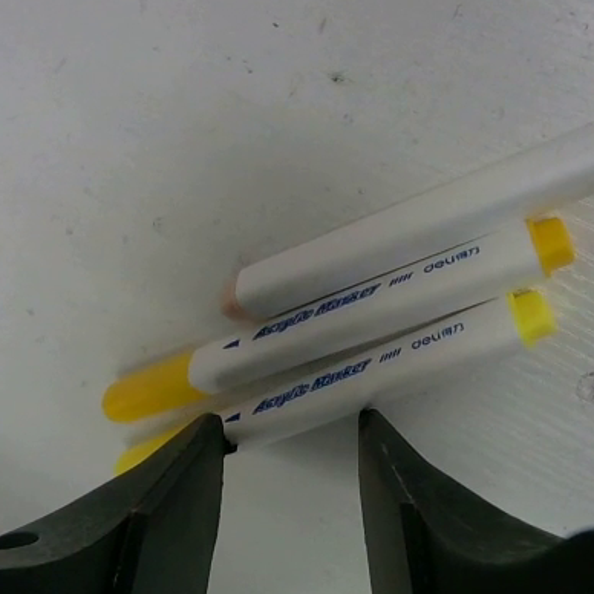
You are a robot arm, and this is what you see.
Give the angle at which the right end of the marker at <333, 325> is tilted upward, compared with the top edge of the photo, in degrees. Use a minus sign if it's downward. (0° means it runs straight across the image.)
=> 21
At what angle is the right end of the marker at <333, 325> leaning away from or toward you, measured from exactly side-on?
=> 21° toward me.
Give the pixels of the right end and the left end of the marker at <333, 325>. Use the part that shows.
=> <569, 236> and <104, 412>
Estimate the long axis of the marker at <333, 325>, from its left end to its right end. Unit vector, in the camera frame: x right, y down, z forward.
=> [0.87, -0.35, -0.34]
